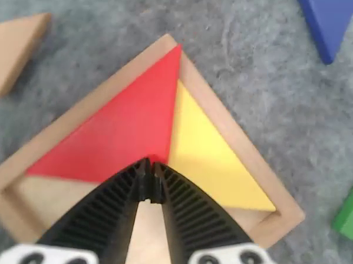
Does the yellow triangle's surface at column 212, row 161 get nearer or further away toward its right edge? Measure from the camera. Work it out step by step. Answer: Normal (right, down, forward): (0.09, 0.09, -0.99)
Result: Further away.
